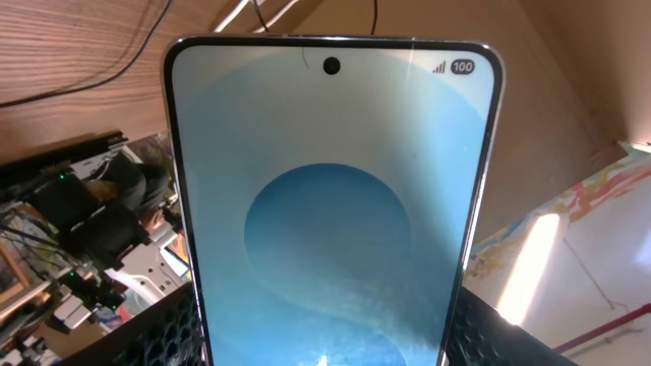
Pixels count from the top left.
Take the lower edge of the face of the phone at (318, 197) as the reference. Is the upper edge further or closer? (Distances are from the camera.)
Closer
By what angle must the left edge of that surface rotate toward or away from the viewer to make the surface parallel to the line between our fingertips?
0°
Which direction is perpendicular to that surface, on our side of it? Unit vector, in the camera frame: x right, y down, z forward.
(0.00, 0.33, -0.94)
